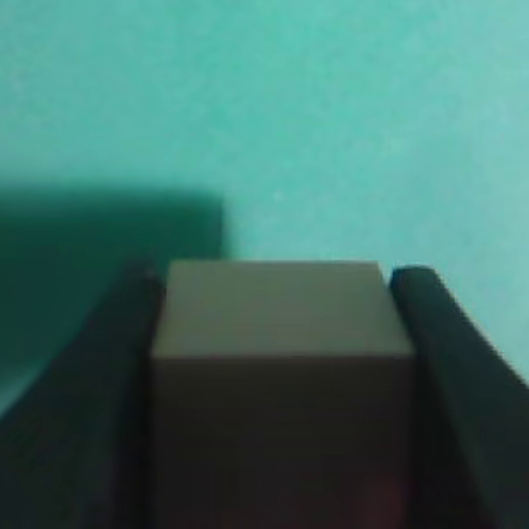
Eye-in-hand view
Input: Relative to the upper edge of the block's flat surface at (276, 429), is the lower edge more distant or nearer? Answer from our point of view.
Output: more distant
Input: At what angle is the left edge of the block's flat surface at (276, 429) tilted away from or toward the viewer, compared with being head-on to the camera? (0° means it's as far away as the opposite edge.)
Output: toward by 1 degree
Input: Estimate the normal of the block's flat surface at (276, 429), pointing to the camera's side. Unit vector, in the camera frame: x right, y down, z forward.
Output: (0.00, 0.42, -0.91)
